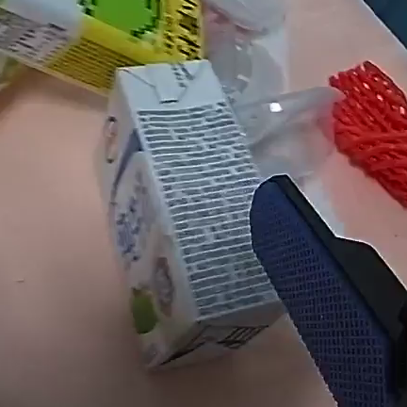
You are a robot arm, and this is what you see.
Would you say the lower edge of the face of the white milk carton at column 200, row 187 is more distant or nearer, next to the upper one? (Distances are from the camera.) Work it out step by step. Normal (right, down, forward): (0.29, -0.52, -0.81)
Result: Nearer.
